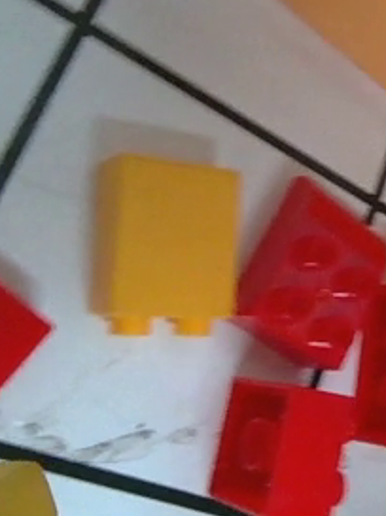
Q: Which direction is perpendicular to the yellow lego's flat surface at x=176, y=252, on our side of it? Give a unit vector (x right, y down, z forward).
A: (0.39, -0.05, -0.92)
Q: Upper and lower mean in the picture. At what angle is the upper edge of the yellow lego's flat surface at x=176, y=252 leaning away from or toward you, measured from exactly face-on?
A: 3° away from me
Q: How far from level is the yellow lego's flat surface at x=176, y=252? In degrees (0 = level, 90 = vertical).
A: 1°
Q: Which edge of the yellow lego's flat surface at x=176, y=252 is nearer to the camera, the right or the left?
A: the left edge
